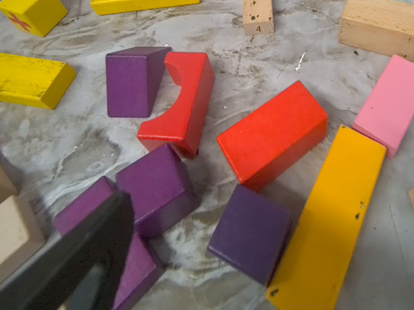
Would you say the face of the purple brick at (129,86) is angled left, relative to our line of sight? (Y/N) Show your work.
Normal (right, down, forward): [-0.26, 0.42, -0.87]
Result: Y
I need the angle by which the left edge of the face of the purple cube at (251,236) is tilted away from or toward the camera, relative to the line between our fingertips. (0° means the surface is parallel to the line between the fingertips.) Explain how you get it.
Normal (right, down, forward): [-0.26, -0.28, -0.92]
Line between the fingertips: [0.97, 0.05, -0.24]
Result: away by 3°
